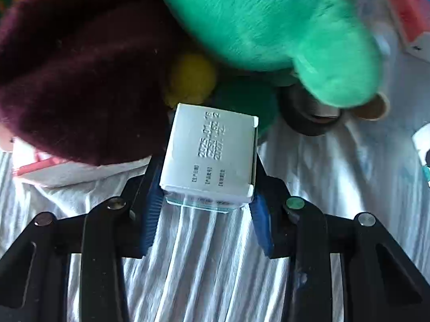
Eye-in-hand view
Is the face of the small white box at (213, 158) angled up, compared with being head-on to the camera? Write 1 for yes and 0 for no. 1
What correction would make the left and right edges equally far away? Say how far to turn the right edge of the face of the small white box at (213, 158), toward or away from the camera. turn it toward the camera by 7 degrees
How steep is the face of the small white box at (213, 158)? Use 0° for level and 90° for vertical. 4 degrees
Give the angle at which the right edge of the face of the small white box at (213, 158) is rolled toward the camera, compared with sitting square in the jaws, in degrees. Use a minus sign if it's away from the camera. -3
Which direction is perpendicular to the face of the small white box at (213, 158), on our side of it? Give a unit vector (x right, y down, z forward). [0.12, -0.29, -0.95]
